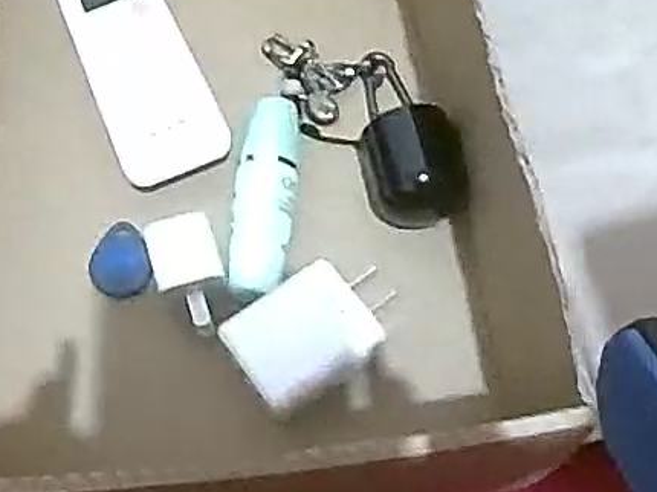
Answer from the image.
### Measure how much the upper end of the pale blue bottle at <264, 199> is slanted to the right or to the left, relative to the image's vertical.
to the right by 8 degrees

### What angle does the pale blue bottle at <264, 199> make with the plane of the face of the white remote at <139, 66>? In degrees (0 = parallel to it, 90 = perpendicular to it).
4 degrees

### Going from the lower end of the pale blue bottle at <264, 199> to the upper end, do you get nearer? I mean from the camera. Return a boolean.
false

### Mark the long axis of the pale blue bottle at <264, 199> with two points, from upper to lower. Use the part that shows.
<278, 94> and <249, 303>

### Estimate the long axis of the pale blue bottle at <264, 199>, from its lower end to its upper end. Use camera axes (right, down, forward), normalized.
[0.08, -0.90, 0.43]

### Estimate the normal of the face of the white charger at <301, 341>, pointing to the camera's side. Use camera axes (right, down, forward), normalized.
[-0.03, -0.33, -0.94]

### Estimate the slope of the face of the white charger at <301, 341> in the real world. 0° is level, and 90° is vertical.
6 degrees

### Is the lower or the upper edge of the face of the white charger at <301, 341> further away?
the upper edge

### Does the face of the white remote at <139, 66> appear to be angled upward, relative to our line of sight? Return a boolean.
true

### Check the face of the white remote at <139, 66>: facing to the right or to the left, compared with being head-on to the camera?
to the left

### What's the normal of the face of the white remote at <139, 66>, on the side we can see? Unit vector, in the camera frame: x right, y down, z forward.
[-0.07, -0.49, -0.87]

